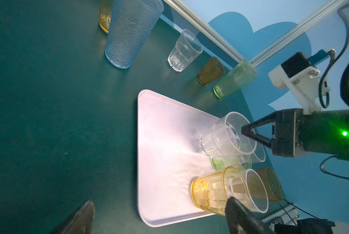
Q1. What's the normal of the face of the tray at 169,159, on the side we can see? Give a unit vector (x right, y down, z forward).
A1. [0.63, -0.43, -0.65]

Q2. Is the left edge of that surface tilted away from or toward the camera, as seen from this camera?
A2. Toward

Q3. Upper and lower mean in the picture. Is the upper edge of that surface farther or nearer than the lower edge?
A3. Farther

